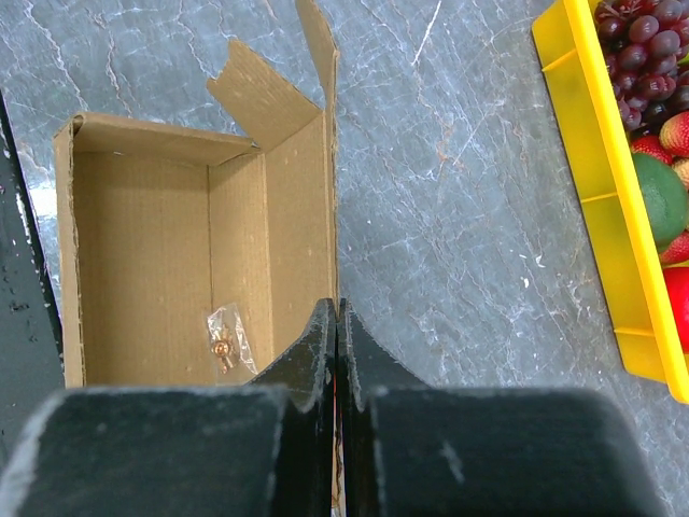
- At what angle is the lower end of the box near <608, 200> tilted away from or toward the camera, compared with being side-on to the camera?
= 4 deg away
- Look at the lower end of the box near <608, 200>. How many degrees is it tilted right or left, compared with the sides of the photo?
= 15 deg right
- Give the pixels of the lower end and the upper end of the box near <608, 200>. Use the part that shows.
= <662, 402> and <555, 2>
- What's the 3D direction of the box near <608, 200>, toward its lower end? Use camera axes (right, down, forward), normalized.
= x=0.28, y=0.96, z=0.03
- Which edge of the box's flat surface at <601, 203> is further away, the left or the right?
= left
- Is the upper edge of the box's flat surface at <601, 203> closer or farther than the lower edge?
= closer
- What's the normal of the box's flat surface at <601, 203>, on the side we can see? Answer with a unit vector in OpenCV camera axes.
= x=-0.95, y=0.28, z=-0.14
